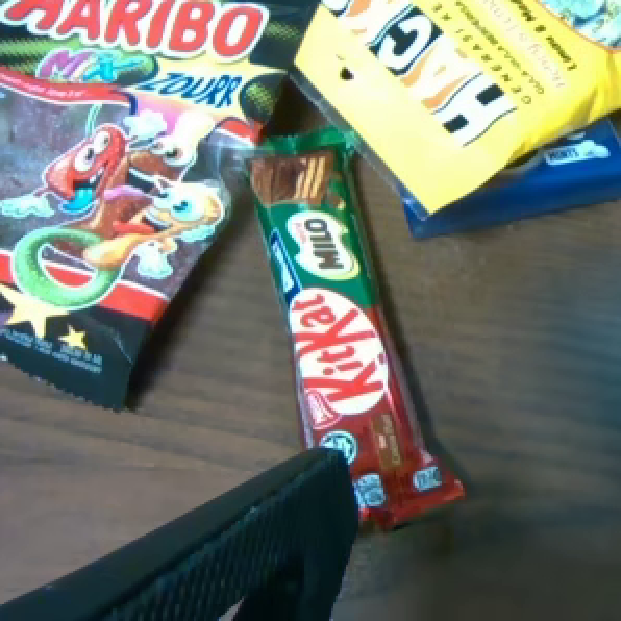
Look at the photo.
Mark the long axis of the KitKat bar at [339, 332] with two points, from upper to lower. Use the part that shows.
[282, 137] and [397, 525]
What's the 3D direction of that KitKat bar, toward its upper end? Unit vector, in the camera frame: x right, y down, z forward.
x=-0.22, y=-0.84, z=0.50
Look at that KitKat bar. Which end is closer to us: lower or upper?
Lower.
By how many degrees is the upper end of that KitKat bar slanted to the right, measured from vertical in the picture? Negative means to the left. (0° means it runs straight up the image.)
-16
